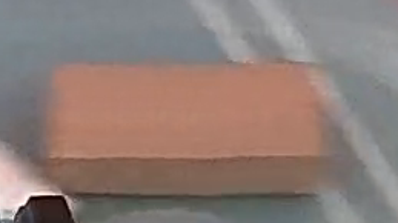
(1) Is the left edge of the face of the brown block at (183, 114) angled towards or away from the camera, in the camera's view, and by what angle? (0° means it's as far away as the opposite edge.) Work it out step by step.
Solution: Normal (right, down, forward): [0.07, -0.64, -0.76]
Result: 5° towards the camera.
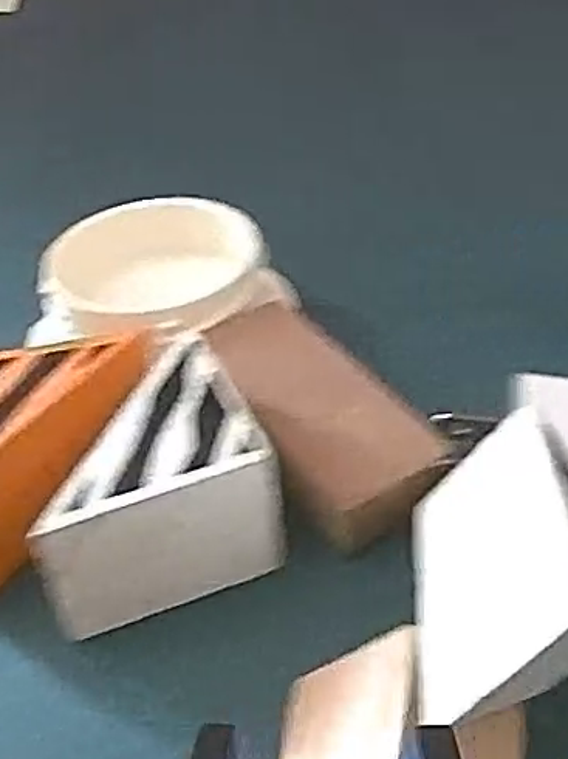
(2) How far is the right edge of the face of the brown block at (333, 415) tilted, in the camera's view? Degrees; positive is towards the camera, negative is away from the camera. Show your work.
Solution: Normal (right, down, forward): [-0.06, -0.73, -0.68]
Result: 2
